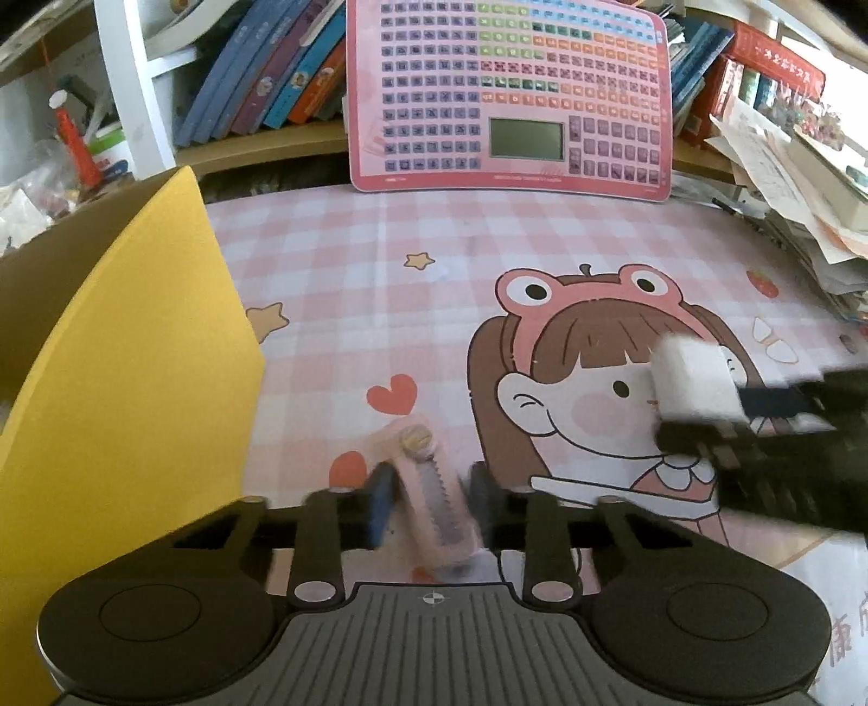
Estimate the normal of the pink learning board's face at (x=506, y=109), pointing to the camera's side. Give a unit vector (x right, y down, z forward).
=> x=0.05, y=0.41, z=-0.91
